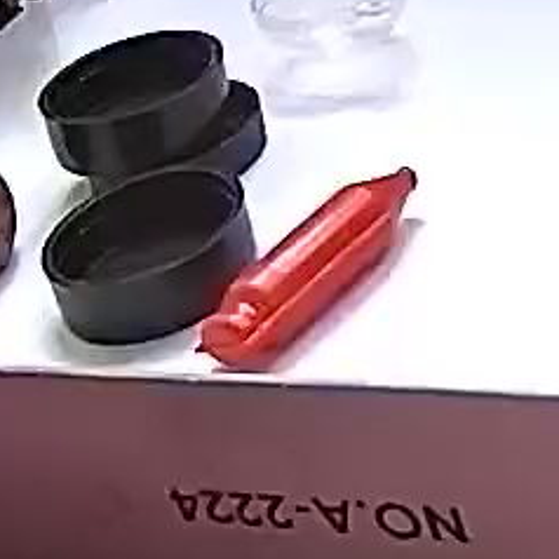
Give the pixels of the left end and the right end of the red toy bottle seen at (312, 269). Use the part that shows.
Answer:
(210, 364) and (416, 175)
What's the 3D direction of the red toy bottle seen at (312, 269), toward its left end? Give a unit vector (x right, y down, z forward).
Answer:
(-0.65, 0.56, -0.52)
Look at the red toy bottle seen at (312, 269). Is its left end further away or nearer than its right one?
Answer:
nearer
